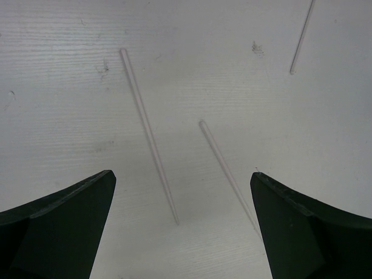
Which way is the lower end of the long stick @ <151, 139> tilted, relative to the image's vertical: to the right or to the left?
Right.

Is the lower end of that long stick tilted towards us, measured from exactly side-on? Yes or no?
No.

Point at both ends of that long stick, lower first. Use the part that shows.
<178, 224> and <122, 48>

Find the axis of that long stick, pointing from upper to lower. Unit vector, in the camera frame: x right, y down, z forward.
(0.25, 0.93, 0.25)

